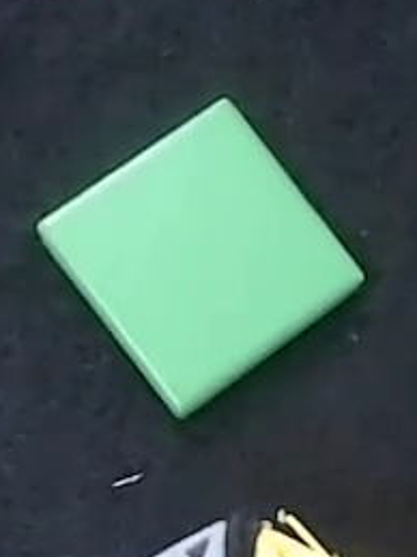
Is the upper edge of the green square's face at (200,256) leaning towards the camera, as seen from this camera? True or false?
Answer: False
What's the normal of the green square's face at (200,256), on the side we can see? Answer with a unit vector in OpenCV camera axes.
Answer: x=0.02, y=-0.23, z=-0.97
